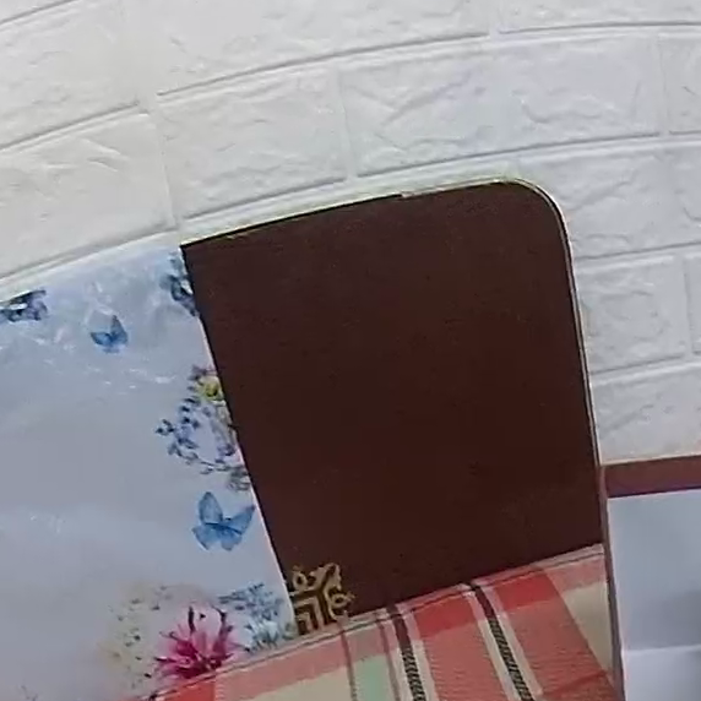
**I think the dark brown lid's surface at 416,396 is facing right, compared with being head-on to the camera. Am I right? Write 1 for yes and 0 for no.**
1

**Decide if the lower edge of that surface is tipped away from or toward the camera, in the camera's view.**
Away from the camera.

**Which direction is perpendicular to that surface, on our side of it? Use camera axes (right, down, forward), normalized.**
x=0.14, y=0.12, z=-0.98

